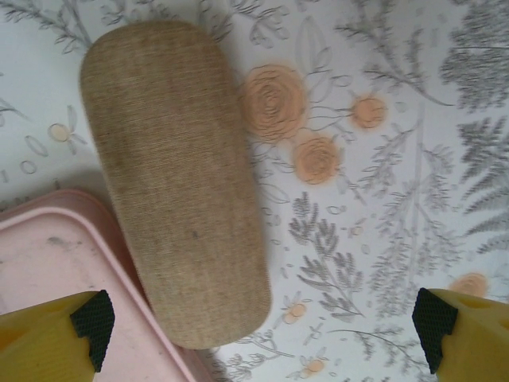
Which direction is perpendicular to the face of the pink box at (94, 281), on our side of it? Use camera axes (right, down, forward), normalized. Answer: (0.24, 0.31, -0.92)
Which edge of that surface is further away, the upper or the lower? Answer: Lower.
